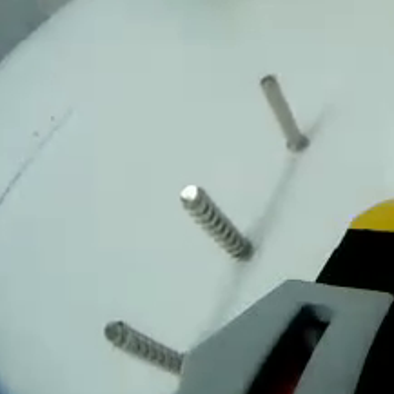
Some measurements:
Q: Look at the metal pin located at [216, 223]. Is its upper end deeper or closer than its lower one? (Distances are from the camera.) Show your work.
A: Ends: upper [185, 188]; lower [248, 256]
Axis, lower to upper (right, down, forward): x=-0.51, y=-0.57, z=-0.64
Result: Closer.
